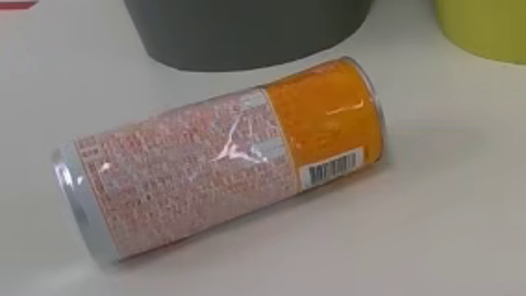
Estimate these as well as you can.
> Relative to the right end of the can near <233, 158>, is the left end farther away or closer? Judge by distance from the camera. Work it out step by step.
Ends: left <75, 220>; right <378, 102>
Axis, right to left (right, down, forward): x=-0.91, y=0.37, z=-0.19
Result: closer
